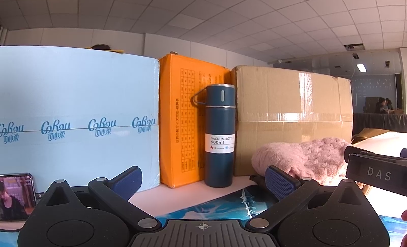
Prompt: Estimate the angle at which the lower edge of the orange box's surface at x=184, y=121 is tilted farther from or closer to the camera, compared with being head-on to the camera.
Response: 1 deg farther

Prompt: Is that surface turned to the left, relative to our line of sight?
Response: No

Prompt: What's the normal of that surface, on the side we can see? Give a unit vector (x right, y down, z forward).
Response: x=0.67, y=0.02, z=-0.74

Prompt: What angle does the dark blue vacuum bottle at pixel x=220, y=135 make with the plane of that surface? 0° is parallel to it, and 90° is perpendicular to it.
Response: 2 deg

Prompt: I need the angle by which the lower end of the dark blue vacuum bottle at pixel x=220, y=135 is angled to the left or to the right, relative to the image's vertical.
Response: 2 deg left

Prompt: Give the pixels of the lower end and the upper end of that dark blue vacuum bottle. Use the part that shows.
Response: x=218, y=187 and x=221, y=84

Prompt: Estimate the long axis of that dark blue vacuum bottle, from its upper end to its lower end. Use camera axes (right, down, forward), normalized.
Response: x=-0.02, y=1.00, z=0.07

